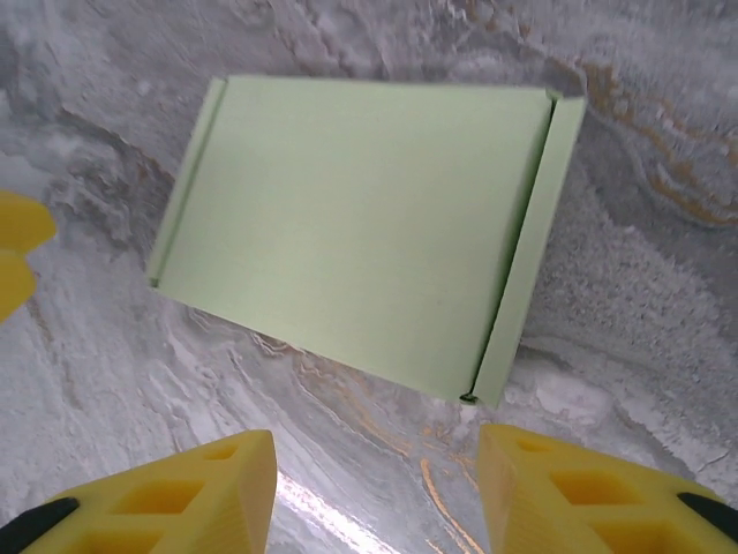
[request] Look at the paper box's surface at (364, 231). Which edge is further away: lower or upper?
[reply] Upper.
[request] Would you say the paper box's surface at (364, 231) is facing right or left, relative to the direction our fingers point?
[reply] Left.
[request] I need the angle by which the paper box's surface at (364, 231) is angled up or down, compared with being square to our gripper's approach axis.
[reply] Up by 37 deg.
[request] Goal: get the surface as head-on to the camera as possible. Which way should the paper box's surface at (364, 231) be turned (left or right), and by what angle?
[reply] Turn it right by 25 deg.
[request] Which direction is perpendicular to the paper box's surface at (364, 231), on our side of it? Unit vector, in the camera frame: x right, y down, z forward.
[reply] (-0.40, -0.18, -0.90)
